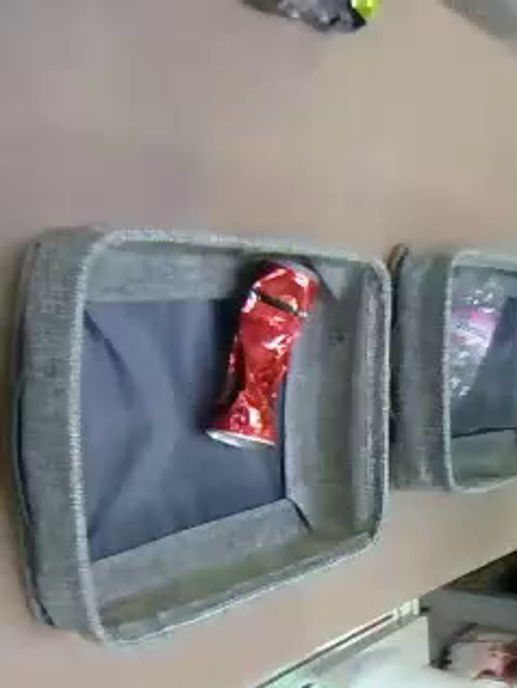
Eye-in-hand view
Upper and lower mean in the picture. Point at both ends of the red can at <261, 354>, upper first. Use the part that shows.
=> <288, 262> and <239, 447>
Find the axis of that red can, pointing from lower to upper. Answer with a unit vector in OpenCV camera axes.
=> (0.25, -0.96, 0.14)
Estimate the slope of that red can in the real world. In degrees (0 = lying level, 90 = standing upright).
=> 3 deg
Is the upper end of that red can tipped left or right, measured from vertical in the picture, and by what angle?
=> 15 deg right
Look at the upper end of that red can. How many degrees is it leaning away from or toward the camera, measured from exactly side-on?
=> 7 deg away from the camera
